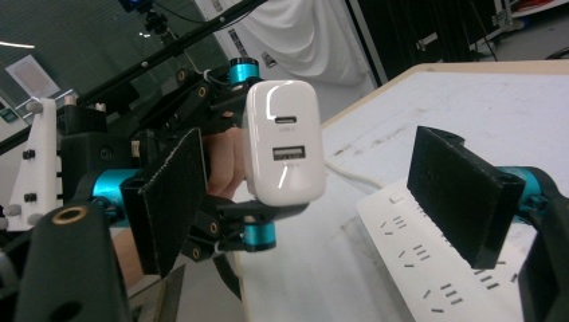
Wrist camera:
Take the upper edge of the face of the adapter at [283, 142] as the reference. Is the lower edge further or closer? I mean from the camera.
Closer

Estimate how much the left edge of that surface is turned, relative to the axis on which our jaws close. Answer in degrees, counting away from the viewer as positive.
-11

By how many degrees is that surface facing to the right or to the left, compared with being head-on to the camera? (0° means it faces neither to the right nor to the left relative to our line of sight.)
To the right by 11°

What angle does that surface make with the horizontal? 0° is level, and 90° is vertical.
67°

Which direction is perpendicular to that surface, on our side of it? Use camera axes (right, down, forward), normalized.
(0.19, -0.12, -0.97)

